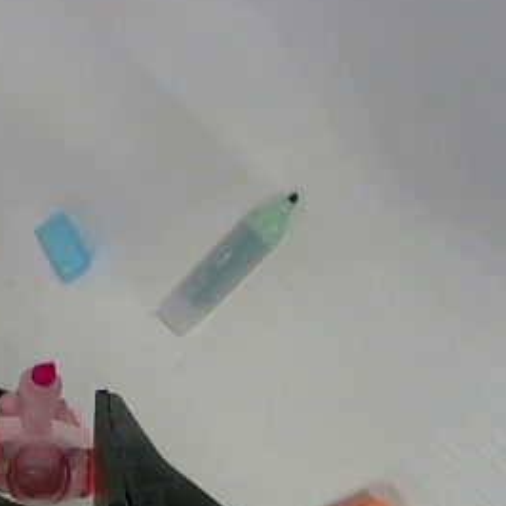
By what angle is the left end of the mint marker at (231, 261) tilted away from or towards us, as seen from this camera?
7 degrees away
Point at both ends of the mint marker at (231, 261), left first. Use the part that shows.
(167, 325) and (297, 195)
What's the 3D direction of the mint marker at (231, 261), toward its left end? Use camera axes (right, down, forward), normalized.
[-0.70, 0.71, 0.09]
